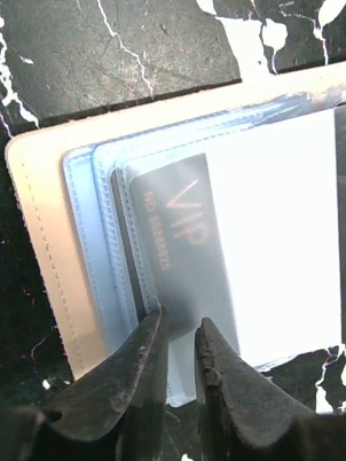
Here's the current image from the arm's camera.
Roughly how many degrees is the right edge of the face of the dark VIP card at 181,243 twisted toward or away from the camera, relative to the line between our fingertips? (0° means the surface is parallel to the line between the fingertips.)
21 degrees away from the camera

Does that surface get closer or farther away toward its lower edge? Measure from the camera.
Farther away

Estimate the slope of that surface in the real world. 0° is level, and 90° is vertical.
2 degrees

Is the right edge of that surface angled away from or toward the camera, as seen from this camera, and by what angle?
23 degrees away from the camera

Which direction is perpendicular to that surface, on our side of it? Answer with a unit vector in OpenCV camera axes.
x=0.34, y=0.40, z=-0.85

